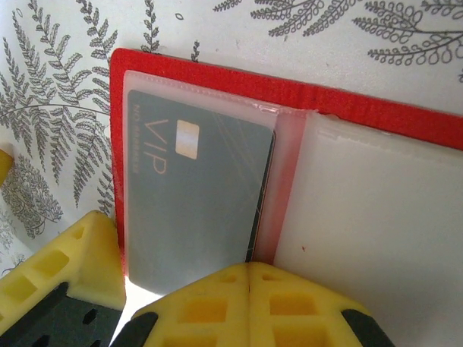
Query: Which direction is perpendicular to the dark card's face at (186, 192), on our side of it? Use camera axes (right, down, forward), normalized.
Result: (-0.53, 0.30, -0.79)
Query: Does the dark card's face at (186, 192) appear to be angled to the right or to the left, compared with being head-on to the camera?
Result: Left
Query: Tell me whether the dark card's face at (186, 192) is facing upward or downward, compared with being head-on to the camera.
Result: Down
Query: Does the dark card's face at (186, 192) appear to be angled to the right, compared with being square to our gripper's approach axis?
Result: No
